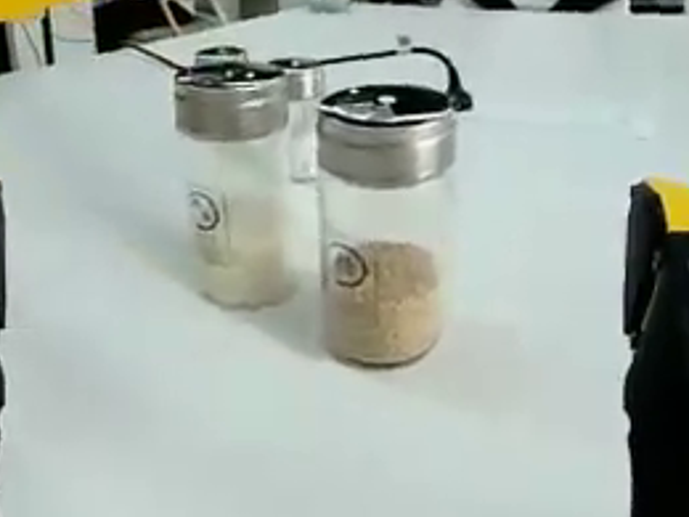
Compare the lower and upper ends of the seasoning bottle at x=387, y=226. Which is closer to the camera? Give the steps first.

Ends: upper x=389, y=85; lower x=382, y=364
Axis, lower to upper (right, down, forward): (-0.01, -0.82, -0.57)
Result: Upper.

